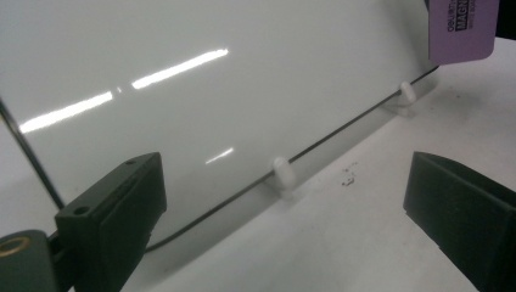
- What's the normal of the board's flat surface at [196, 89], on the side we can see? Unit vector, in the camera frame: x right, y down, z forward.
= (0.44, -0.09, -0.89)
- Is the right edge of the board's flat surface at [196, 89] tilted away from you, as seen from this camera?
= Yes.
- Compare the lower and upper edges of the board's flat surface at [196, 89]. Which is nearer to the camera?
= Lower.
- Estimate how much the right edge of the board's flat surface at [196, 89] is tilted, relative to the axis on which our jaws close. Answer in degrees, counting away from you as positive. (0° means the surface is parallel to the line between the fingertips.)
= 26
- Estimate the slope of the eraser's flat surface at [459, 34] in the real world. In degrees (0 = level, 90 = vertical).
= 73 degrees.
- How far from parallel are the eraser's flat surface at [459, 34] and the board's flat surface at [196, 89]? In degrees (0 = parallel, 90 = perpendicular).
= 46 degrees.
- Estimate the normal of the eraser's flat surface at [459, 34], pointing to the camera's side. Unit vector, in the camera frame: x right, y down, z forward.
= (-0.14, 0.43, -0.89)
